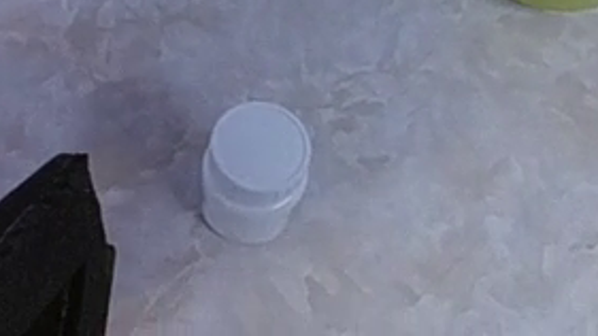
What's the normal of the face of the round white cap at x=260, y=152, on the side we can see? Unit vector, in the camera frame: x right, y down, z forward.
(0.15, -0.27, -0.95)
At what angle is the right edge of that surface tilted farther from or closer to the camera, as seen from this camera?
farther from the camera by 6 degrees
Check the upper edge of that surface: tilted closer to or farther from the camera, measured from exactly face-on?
farther from the camera
